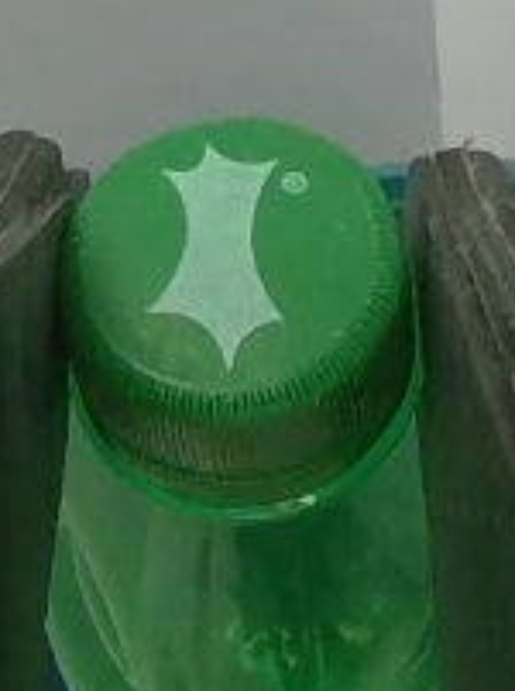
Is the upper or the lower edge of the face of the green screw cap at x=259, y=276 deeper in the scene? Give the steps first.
Normal (right, down, forward): x=-0.01, y=-0.33, z=-0.94
Result: Upper.

